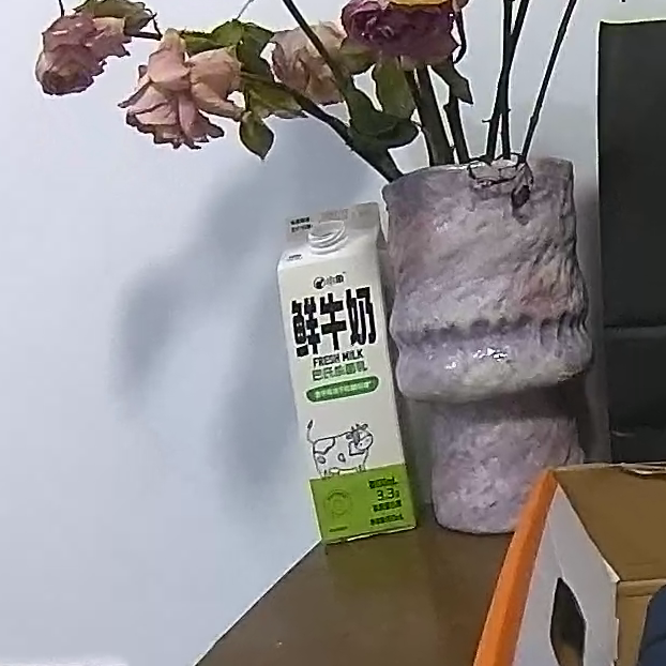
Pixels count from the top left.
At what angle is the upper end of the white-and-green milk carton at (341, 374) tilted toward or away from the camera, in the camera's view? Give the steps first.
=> Ends: upper (324, 210); lower (370, 537)
Axis, lower to upper (right, down, forward): [-0.16, -0.99, -0.02]
Result: toward by 5°
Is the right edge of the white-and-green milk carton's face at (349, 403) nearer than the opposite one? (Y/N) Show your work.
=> Normal (right, down, forward): [-0.20, 0.06, -0.98]
Result: Y
